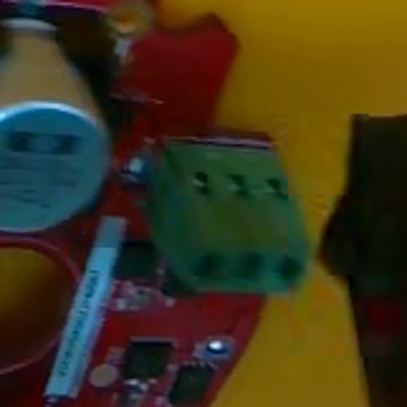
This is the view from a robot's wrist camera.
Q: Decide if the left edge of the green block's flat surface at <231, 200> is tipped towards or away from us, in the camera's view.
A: towards us
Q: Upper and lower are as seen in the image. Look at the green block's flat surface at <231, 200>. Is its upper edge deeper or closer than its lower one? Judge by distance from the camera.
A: deeper
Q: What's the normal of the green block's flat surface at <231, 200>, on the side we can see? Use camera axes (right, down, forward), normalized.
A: x=0.27, y=-0.54, z=-0.80
